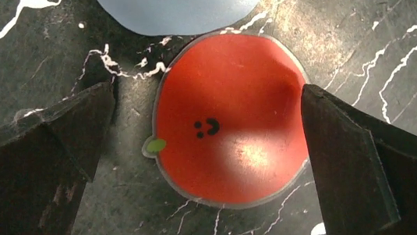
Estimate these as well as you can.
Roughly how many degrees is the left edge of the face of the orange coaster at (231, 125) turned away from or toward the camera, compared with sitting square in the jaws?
3 degrees toward
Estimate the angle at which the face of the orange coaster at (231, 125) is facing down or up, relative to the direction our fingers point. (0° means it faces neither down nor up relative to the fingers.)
40 degrees up
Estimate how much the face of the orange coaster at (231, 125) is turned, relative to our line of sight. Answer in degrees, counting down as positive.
23
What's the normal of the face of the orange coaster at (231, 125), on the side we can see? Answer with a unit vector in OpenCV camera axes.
(0.02, 0.37, -0.93)
